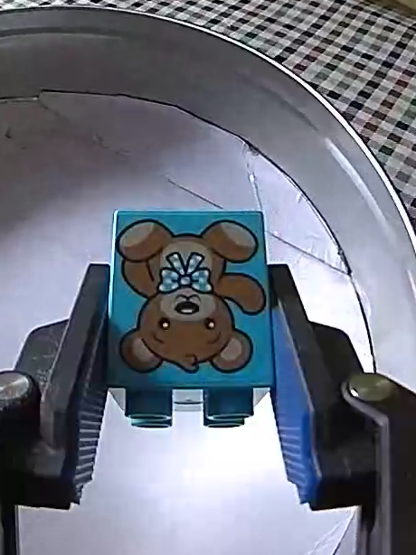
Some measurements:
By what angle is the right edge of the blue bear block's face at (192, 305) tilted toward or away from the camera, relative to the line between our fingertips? Toward by 1°
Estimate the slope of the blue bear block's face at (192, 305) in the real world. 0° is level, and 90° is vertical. 14°
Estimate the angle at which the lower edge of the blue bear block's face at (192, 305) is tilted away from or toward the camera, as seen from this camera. Toward by 18°
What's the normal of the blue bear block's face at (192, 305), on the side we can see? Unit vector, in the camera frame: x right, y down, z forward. x=0.02, y=-0.35, z=-0.94
